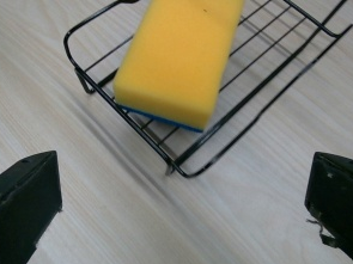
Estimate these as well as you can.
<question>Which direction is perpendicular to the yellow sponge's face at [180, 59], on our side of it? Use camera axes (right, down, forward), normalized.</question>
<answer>(0.08, -0.38, -0.92)</answer>
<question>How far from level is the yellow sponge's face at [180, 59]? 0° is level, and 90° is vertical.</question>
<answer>0 degrees</answer>
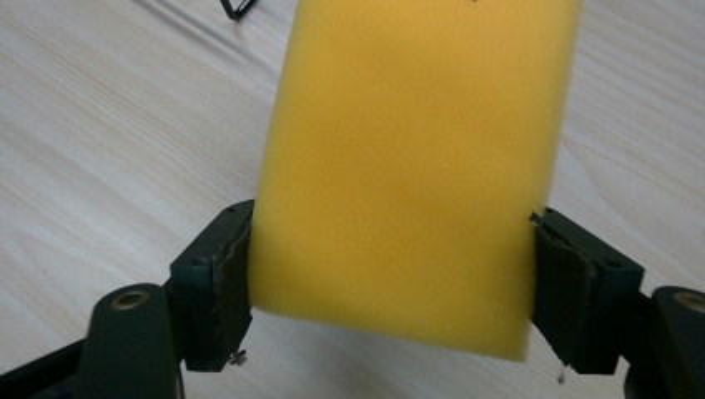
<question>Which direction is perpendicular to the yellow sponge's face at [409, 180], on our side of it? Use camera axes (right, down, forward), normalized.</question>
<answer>(-0.01, -0.02, -1.00)</answer>
